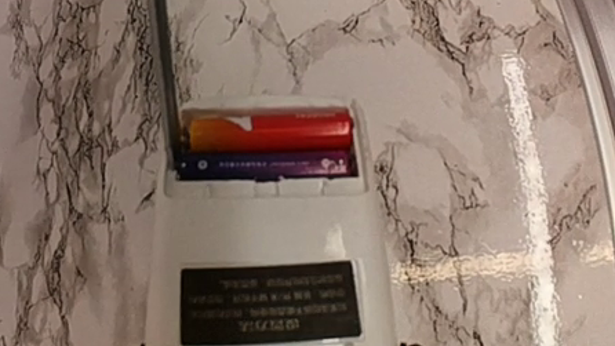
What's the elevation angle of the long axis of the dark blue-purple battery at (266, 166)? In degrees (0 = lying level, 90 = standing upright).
19°
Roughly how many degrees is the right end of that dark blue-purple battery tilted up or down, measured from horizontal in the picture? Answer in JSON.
{"direction": "up", "degrees": 2}
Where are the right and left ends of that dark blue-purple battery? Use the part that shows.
(354, 162) and (177, 169)
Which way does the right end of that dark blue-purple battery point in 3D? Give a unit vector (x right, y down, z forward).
(0.99, -0.04, 0.15)
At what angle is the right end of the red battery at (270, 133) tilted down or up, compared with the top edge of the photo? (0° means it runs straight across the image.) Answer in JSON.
{"direction": "up", "degrees": 3}
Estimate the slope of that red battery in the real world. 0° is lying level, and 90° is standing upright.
17°
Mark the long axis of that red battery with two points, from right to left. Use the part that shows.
(352, 128) and (189, 137)
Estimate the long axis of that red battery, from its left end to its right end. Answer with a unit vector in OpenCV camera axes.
(0.99, -0.06, 0.13)
